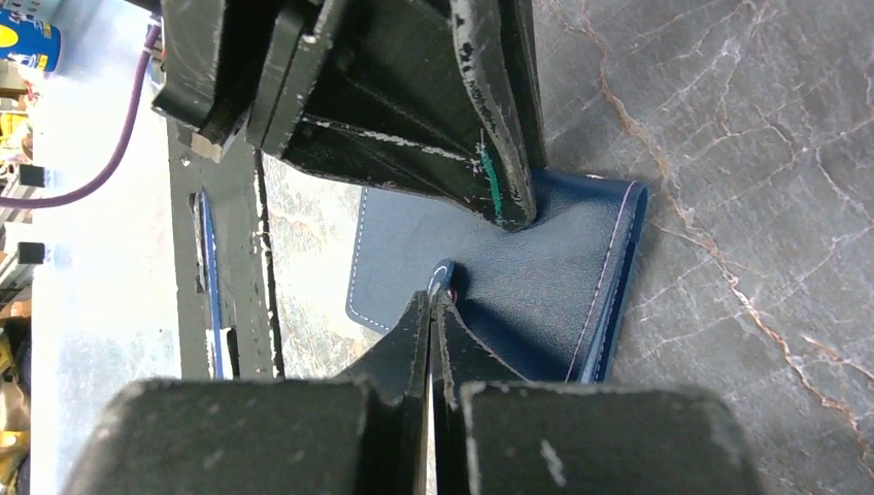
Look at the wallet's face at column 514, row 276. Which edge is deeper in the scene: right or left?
Left.
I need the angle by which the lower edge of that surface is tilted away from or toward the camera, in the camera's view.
3° toward.
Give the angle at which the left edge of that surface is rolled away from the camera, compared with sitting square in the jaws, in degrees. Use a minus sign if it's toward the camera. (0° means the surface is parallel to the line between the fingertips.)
36
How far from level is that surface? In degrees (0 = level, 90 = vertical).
3°.
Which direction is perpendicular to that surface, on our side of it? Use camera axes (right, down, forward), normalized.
x=-0.58, y=-0.10, z=-0.81
